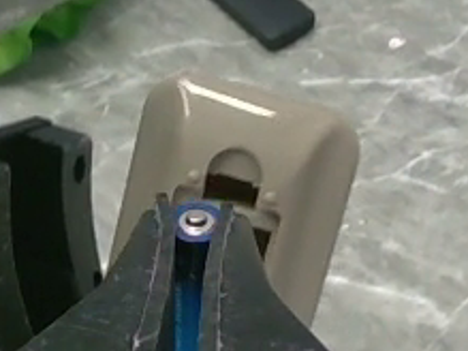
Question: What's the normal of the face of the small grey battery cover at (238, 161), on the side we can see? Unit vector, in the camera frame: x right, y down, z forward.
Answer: x=-0.20, y=0.09, z=-0.98

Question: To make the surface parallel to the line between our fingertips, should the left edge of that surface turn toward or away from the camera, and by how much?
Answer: Turn it toward the camera by 11 degrees.

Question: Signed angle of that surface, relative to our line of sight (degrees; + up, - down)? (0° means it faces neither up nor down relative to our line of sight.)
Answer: -5

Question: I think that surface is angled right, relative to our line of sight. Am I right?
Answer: No.

